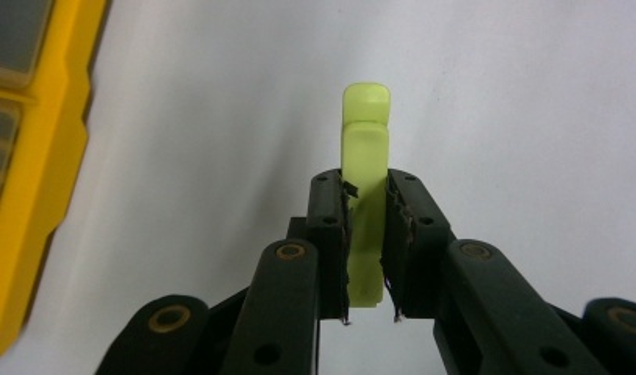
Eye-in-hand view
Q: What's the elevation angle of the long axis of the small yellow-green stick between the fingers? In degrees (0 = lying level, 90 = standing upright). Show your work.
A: Ends: upper (367,83); lower (365,307)
Axis, lower to upper (right, down, forward): x=-0.03, y=-0.95, z=-0.30
Up: x=-0.07, y=0.07, z=-0.99
Result: 13 deg.
